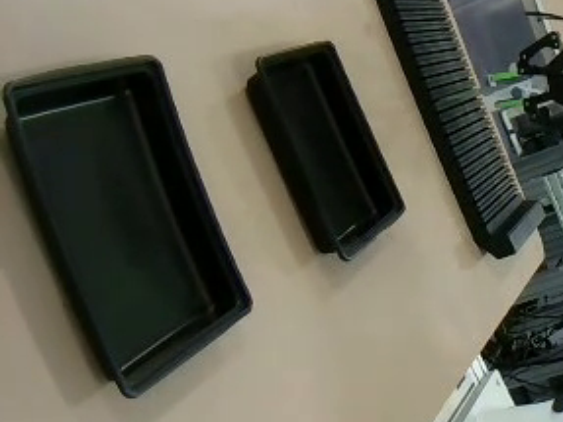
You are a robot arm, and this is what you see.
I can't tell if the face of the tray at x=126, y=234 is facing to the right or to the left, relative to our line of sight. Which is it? To the right.
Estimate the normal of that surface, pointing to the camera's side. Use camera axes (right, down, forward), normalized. (0.74, -0.31, -0.60)
